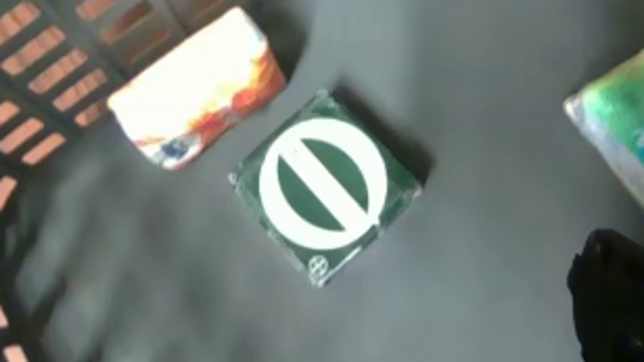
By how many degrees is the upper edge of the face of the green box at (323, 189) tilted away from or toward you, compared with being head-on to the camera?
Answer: away by 8 deg
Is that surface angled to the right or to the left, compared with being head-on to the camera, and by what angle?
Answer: left by 4 deg
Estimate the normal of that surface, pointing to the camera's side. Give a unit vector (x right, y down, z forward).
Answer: (-0.07, -0.15, -0.99)
